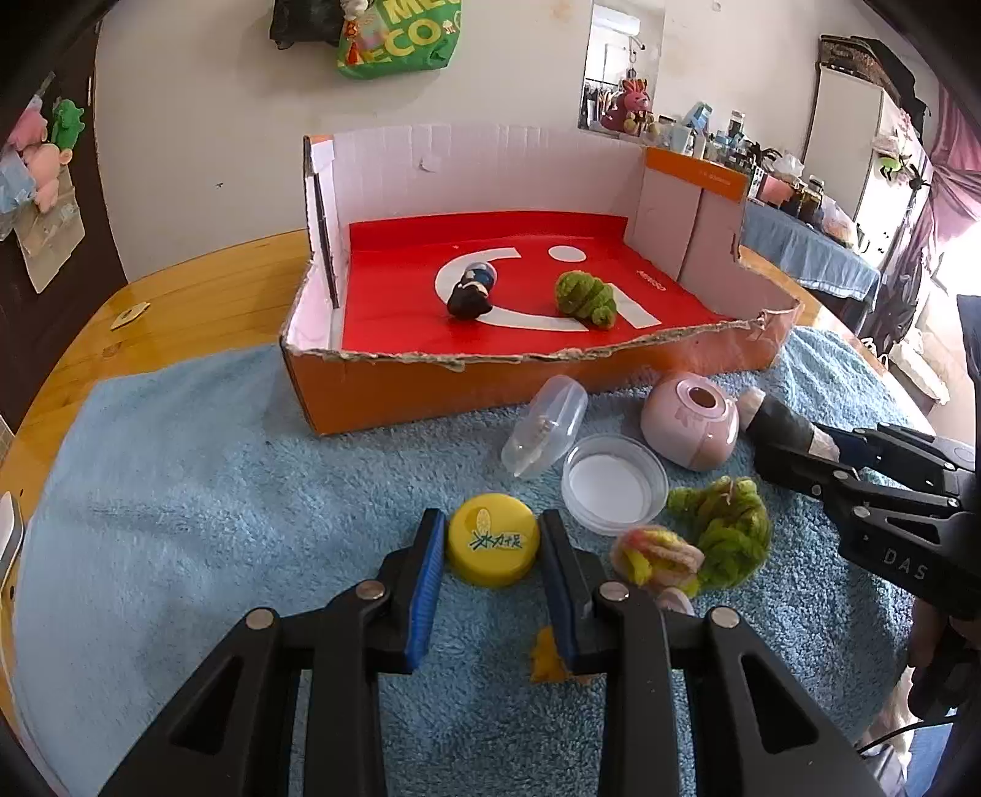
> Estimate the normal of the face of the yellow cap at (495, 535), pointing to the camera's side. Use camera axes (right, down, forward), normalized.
x=0.02, y=-0.62, z=-0.78
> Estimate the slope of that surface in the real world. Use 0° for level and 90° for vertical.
7°.
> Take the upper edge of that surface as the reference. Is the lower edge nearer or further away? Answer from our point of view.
Nearer.
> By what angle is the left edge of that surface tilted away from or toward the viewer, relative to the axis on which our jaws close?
0°.
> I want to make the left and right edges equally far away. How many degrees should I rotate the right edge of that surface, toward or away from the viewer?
Turn it toward the viewer by 2°.
